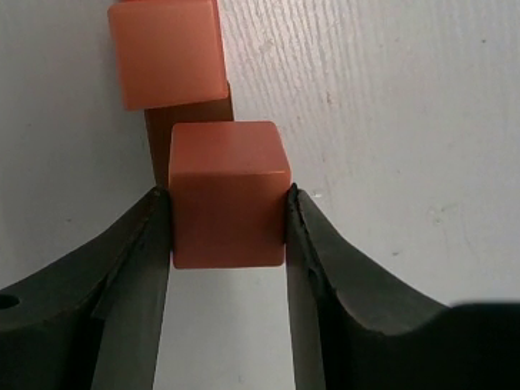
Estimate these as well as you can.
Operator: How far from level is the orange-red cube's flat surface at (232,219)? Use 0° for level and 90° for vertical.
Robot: 12°
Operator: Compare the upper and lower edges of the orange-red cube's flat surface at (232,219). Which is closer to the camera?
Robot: upper
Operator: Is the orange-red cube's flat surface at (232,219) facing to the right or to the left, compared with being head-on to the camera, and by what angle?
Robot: 6° right
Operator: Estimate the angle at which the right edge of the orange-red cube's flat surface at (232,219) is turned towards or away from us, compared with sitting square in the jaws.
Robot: 7° away
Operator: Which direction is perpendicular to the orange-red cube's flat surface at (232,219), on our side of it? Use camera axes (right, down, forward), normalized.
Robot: (0.13, 0.55, -0.83)
